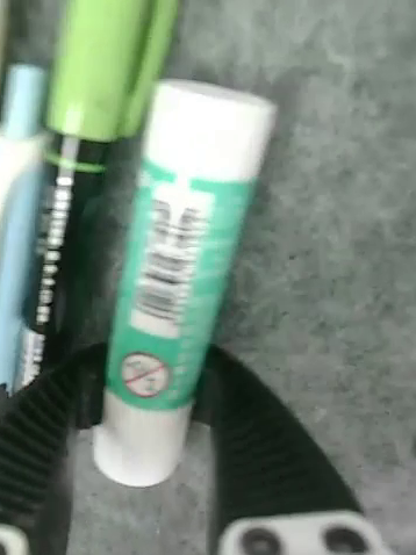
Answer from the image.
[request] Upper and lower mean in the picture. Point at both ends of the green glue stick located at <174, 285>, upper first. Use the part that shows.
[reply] <224, 87> and <123, 484>
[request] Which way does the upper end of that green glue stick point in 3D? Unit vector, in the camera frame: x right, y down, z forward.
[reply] (0.25, -0.89, -0.39)
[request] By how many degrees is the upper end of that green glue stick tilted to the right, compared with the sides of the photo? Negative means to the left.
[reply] 14
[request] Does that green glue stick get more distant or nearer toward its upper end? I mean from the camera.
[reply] nearer
